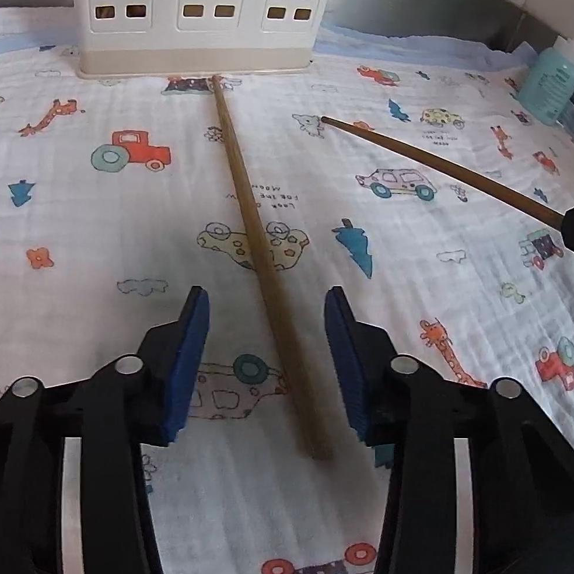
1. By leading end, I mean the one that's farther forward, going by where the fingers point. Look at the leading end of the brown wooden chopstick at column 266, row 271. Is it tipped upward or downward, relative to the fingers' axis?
upward
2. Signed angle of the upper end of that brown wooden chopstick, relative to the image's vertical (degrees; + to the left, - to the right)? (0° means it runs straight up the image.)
16
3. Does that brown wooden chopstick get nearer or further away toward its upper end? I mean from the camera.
further away
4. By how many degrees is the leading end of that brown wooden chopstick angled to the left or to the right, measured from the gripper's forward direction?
to the left by 18°
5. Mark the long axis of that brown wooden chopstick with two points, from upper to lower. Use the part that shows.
column 213, row 77 and column 322, row 460
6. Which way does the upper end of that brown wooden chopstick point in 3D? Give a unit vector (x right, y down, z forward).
[-0.27, -0.88, 0.38]
